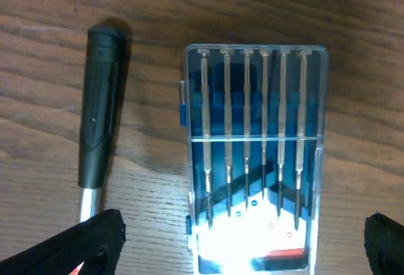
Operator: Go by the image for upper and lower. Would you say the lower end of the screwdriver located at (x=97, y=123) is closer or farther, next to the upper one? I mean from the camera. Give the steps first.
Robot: Ends: lower (x=87, y=221); upper (x=108, y=26)
Axis, upper to lower (right, down, forward): x=-0.17, y=0.97, z=0.17
Result: farther
